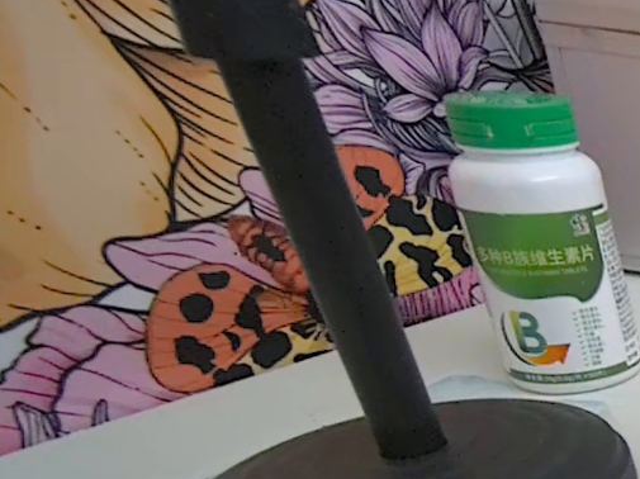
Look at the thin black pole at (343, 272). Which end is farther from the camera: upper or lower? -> the lower end
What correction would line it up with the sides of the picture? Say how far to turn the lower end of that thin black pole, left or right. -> turn it 22 degrees left
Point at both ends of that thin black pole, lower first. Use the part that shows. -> (418, 456) and (258, 60)
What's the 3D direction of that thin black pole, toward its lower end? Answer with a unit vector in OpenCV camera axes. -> x=0.23, y=0.92, z=0.32
